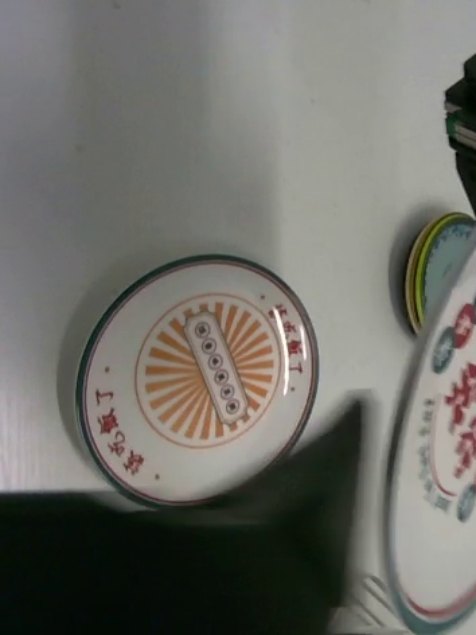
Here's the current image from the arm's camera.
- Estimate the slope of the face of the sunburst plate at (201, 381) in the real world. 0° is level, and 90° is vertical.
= 0 deg
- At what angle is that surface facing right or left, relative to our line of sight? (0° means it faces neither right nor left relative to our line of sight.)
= 30 deg right
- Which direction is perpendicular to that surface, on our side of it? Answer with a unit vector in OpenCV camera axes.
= [0.54, 0.07, -0.84]
